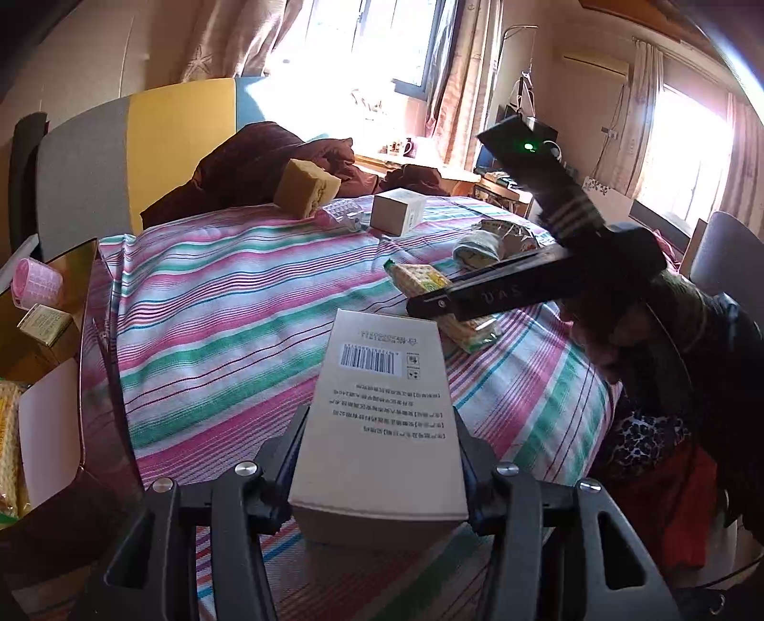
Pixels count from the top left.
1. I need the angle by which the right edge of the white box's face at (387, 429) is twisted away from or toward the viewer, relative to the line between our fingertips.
away from the viewer by 4 degrees
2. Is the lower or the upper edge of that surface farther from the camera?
the upper edge
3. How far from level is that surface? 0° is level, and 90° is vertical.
7 degrees
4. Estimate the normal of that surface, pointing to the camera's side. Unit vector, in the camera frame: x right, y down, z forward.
[0.09, -0.84, -0.54]
